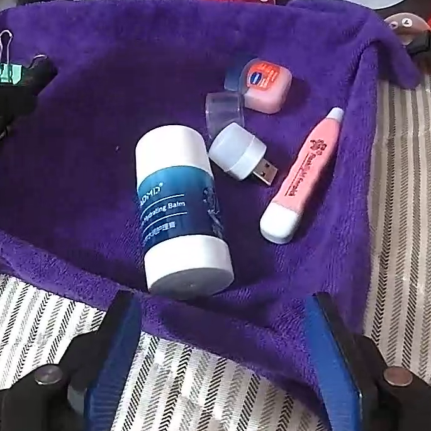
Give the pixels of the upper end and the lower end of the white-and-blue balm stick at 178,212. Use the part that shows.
165,125 and 191,299
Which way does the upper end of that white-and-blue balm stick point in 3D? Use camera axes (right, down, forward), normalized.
x=-0.18, y=-0.85, z=0.49
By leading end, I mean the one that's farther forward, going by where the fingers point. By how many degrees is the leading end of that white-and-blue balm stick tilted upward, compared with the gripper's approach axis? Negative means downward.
44
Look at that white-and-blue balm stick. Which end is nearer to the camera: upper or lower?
Lower.
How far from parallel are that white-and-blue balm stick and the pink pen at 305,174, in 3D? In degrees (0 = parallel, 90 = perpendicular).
40 deg.
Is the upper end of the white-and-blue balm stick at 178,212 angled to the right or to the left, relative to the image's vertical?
Left.
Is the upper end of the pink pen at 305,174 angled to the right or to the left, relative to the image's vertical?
Right.
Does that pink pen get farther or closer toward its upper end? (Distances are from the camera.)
Farther.
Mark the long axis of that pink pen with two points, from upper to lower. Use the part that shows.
339,107 and 270,241
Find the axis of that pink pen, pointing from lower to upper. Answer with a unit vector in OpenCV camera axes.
x=0.50, y=-0.78, z=0.39
